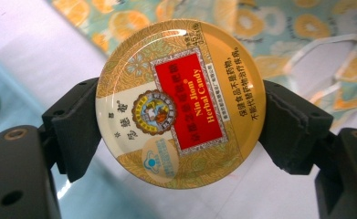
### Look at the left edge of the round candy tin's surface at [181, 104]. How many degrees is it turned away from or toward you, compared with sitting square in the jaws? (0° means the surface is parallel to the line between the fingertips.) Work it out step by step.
Normal (right, down, forward): x=0.08, y=0.03, z=-1.00
Line between the fingertips: x=1.00, y=0.00, z=0.08
Result: toward me by 1 degree

